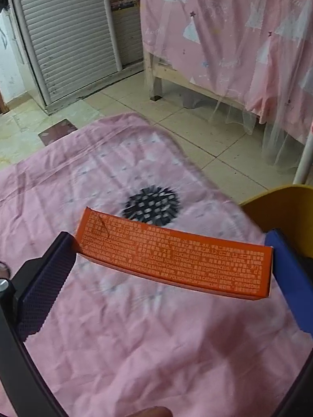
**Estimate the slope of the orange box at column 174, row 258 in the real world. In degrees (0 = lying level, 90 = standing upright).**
5°

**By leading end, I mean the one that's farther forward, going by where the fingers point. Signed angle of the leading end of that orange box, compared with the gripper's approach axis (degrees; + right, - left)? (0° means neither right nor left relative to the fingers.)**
-75

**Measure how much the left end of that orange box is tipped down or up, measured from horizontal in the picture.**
Up by 14°

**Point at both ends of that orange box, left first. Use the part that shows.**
column 77, row 229 and column 272, row 276

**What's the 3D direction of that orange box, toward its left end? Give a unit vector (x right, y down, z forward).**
(-0.95, -0.22, 0.21)

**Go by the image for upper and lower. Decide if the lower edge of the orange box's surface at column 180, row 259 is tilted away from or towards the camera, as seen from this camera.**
Towards

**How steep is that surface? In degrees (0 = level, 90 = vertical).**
11°

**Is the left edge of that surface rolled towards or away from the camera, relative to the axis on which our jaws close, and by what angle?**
Away by 4°

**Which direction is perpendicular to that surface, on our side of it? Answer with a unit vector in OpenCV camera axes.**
(-0.10, -0.41, -0.91)

